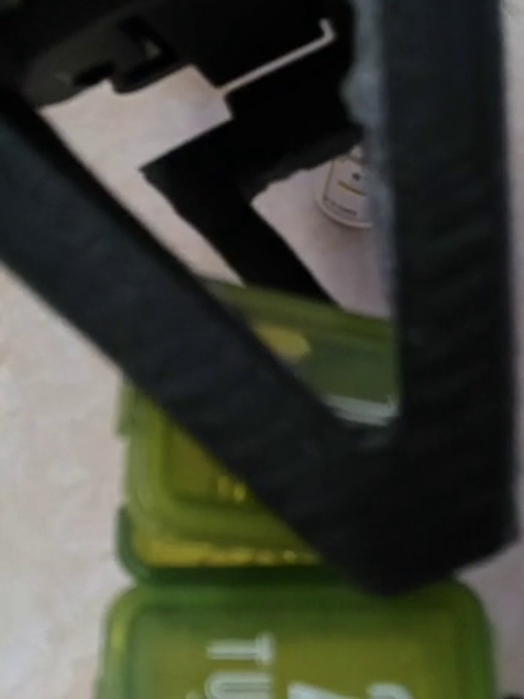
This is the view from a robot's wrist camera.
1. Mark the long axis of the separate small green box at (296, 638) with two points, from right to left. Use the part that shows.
(493, 632) and (100, 636)
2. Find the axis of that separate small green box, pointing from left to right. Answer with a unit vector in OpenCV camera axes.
(1.00, 0.01, 0.01)
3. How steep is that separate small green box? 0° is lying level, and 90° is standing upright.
7°
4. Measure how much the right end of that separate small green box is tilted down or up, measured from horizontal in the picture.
1° up
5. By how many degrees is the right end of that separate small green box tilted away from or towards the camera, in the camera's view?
3° away from the camera
